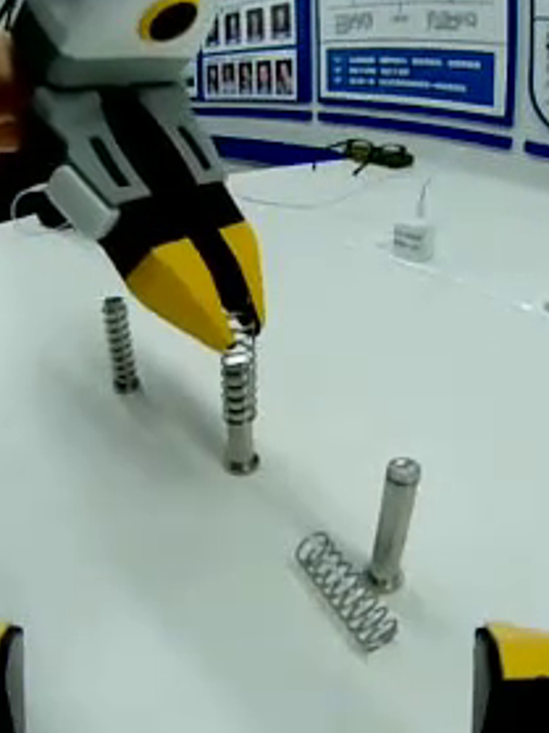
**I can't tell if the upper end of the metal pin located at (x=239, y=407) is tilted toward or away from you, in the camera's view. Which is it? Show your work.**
Ends: upper (x=237, y=340); lower (x=241, y=474)
Axis, lower to upper (right, down, forward): x=0.02, y=-0.79, z=-0.62
Result: toward

